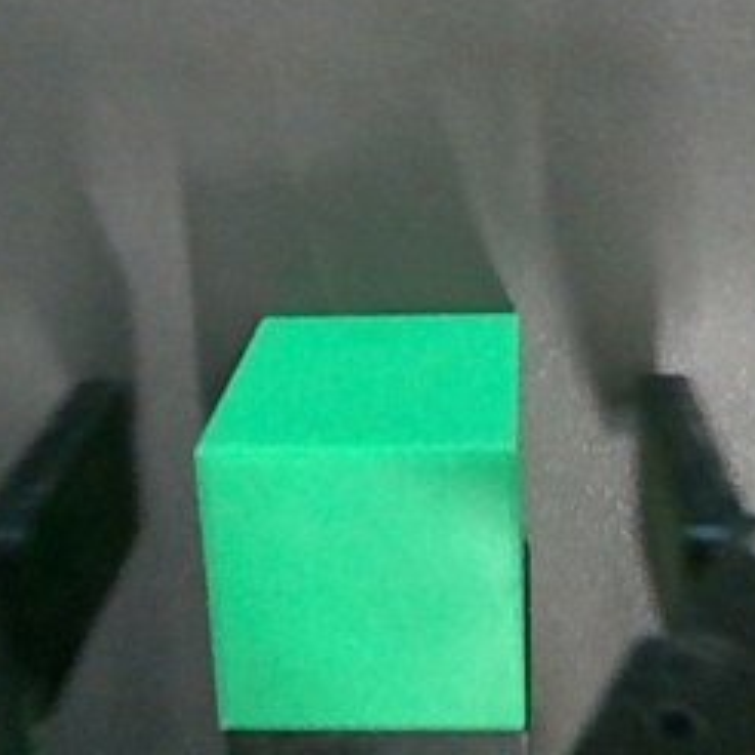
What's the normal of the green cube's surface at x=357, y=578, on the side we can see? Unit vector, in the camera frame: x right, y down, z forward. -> [-0.09, 0.37, -0.92]
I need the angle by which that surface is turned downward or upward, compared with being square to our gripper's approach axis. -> down by 1 degree
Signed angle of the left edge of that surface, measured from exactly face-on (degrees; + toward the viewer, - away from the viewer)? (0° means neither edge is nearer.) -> -7
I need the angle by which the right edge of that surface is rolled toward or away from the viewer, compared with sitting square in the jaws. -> toward by 1 degree
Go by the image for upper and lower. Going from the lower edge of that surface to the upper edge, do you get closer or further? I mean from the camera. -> closer
